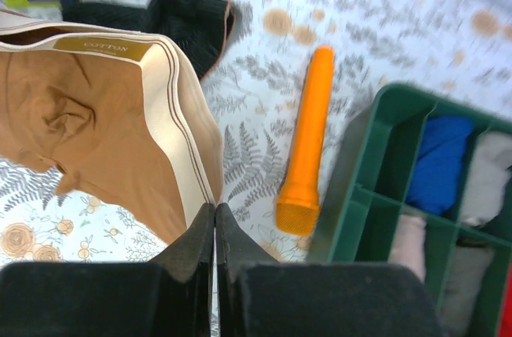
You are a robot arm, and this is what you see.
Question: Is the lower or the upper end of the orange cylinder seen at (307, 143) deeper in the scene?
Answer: The upper end.

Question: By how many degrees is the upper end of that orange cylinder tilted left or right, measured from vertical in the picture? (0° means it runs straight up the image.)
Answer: Right by 10°.

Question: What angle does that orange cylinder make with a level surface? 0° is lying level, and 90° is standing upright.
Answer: 5°.

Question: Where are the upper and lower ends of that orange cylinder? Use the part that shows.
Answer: (324, 45) and (291, 234)

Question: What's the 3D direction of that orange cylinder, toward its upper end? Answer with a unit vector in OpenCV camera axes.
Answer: x=0.20, y=-0.94, z=0.29

